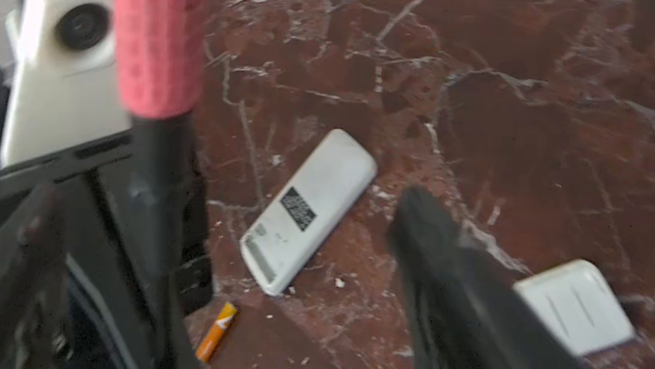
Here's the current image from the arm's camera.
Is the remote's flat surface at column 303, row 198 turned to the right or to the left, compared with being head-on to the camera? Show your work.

Normal (right, down, forward): (-0.43, -0.40, -0.81)
Result: To the left

